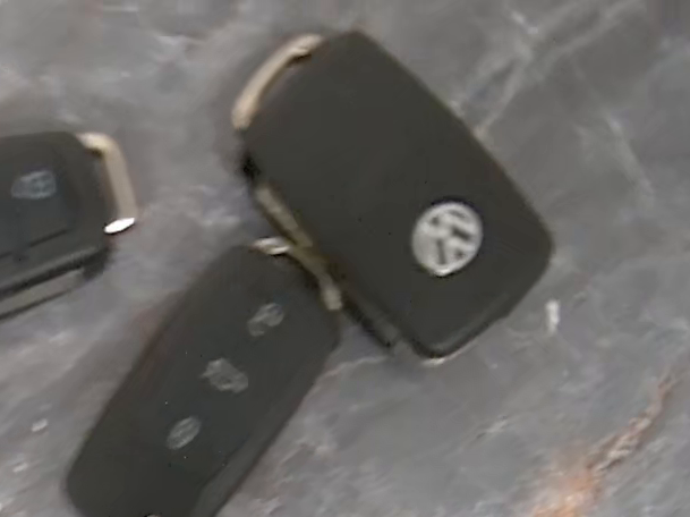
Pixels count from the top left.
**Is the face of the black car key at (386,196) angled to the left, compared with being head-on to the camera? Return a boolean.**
False

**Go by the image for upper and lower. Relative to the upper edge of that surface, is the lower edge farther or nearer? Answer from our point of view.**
Nearer.

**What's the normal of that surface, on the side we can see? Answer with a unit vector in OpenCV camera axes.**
(0.16, -0.34, -0.93)

